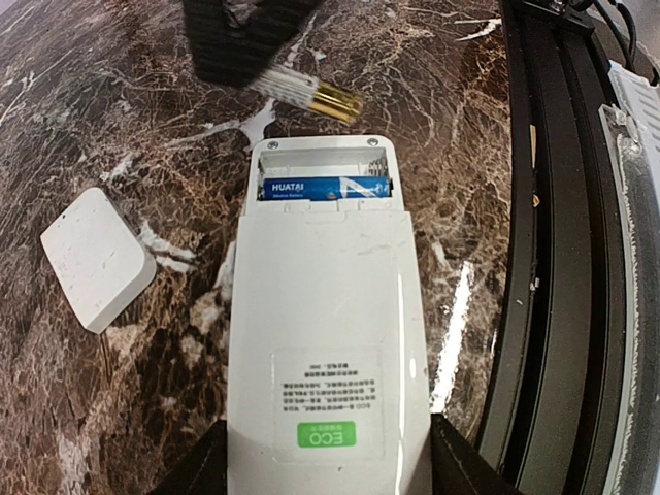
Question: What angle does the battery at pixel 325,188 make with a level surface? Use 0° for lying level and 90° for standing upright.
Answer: 1 deg

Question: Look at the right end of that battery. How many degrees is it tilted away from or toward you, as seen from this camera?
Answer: 3 deg toward

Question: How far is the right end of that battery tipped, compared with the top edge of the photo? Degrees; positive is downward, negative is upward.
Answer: -1

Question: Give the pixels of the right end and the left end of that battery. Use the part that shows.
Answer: 389,187 and 262,189

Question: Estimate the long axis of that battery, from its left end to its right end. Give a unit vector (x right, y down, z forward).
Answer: x=1.00, y=-0.01, z=-0.04

